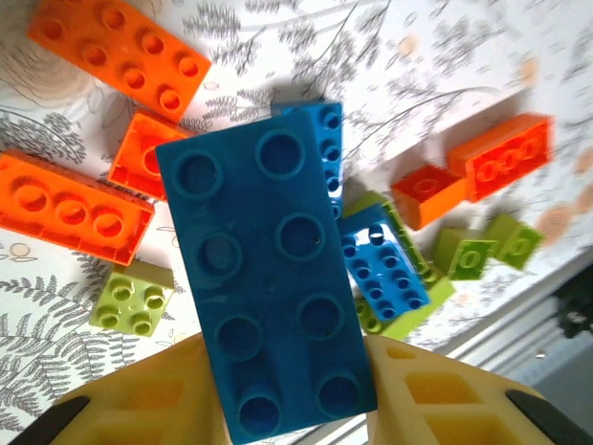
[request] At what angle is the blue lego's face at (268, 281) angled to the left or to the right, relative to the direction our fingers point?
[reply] Right by 4 deg.
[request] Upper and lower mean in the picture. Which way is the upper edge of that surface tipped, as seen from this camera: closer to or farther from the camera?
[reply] Closer.
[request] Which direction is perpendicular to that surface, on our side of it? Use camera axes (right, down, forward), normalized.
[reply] x=0.08, y=0.11, z=-0.99
